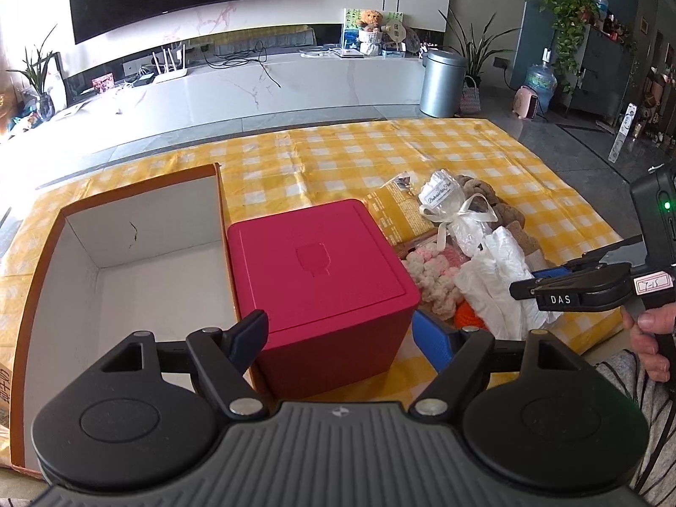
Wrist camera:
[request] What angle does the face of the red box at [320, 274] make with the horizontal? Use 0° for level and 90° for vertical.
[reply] 1°
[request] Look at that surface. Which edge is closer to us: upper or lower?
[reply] the lower edge
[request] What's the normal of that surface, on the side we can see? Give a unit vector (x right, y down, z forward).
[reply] (0.03, -0.67, -0.74)
